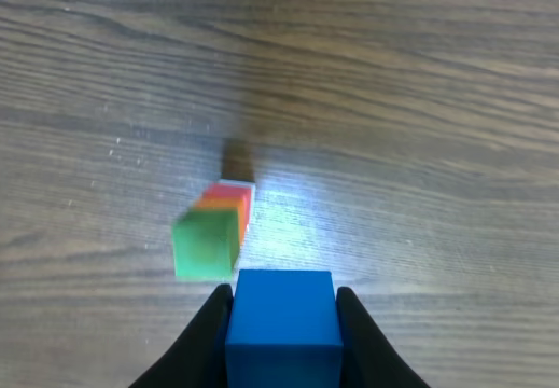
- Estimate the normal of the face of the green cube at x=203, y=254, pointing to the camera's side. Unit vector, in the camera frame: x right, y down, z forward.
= (-0.04, 0.18, -0.98)
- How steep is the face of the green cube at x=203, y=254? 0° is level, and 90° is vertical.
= 2 degrees
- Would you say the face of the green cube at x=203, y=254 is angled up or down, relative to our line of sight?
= down
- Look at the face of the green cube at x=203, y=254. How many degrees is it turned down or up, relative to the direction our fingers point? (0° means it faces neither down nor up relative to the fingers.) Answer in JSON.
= {"direction": "up", "degrees": 18}
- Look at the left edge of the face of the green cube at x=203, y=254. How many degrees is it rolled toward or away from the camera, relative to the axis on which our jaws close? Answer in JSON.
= {"direction": "away", "degrees": 1}
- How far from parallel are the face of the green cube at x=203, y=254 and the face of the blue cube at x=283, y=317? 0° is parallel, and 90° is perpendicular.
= 73 degrees
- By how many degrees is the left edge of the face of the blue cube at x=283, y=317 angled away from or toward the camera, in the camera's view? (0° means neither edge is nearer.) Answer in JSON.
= {"direction": "toward", "degrees": 2}
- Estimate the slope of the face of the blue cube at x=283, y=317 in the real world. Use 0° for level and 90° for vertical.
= 75 degrees
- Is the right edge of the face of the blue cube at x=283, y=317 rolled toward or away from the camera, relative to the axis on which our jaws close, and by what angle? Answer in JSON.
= {"direction": "away", "degrees": 1}
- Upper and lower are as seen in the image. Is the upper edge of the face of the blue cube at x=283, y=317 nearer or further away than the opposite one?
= further away
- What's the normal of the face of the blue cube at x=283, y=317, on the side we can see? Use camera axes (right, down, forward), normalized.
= (0.03, -0.89, -0.45)
